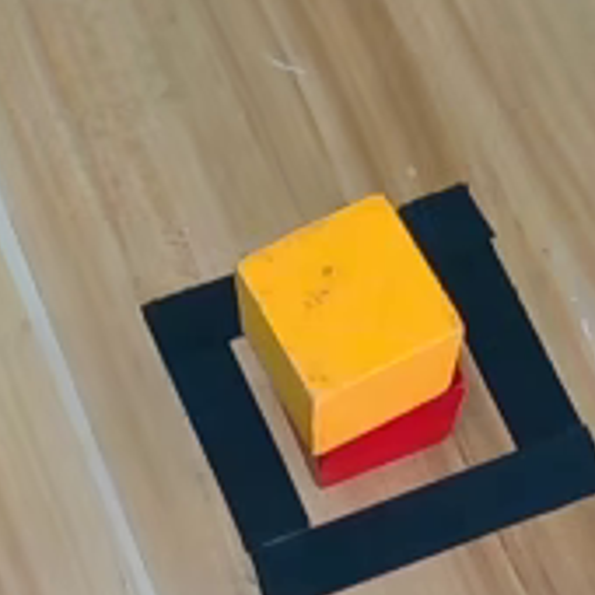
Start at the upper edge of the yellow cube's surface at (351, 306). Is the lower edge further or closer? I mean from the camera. closer
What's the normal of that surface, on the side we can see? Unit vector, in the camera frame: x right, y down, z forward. (-0.01, -0.44, -0.90)
